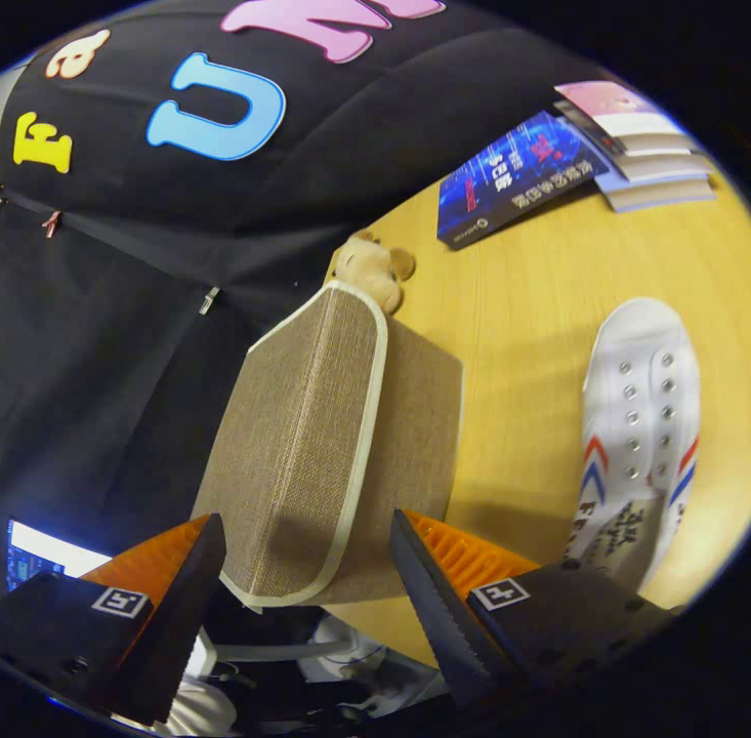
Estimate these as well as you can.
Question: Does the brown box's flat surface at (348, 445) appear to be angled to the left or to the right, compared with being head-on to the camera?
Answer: Right

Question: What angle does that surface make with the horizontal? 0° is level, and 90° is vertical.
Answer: 87 degrees

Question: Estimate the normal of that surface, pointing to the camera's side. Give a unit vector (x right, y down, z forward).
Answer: x=0.69, y=-0.23, z=-0.69

